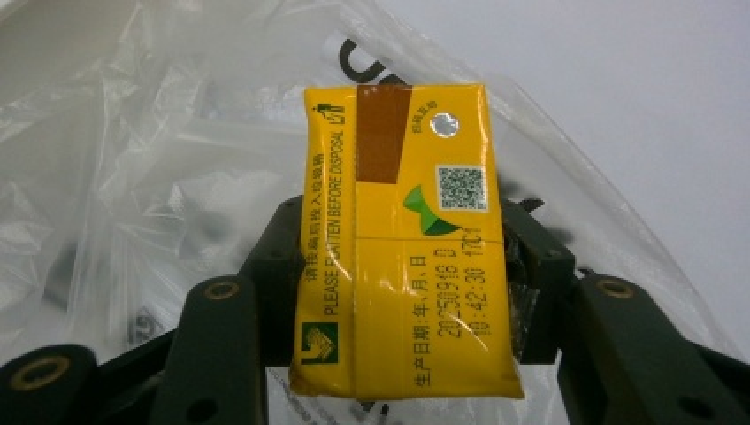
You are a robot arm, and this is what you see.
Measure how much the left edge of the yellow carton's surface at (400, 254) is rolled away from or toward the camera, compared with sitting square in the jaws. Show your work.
Normal (right, down, forward): (-0.02, -0.30, -0.95)
Line between the fingertips: (1.00, 0.01, 0.01)
Result: Away by 2°
